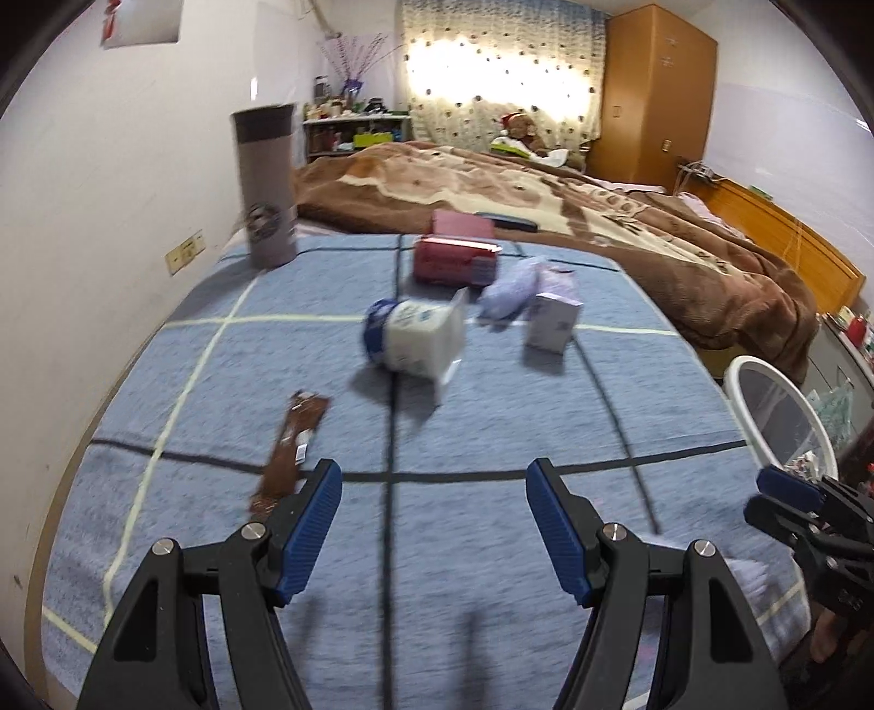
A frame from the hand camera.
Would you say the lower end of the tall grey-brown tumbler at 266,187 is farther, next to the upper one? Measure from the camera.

Yes.

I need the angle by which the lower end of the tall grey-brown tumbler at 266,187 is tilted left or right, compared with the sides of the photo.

Right by 5°.

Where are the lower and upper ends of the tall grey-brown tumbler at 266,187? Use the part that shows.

276,268 and 263,106

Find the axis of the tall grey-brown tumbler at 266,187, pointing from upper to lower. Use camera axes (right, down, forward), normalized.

[-0.10, 0.75, 0.65]

